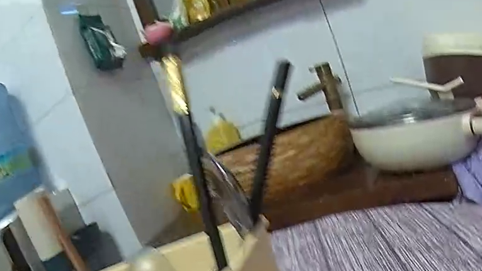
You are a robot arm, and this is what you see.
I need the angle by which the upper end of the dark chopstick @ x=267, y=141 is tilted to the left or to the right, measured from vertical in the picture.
11° right

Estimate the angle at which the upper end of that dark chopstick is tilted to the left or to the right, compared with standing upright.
31° right

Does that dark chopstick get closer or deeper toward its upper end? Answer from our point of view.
Deeper

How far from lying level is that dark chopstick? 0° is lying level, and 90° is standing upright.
55°

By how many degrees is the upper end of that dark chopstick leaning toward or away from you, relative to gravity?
20° away

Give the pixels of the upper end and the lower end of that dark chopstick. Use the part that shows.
x=284, y=60 and x=252, y=223

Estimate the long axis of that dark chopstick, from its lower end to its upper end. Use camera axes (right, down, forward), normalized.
[0.17, -0.96, 0.23]

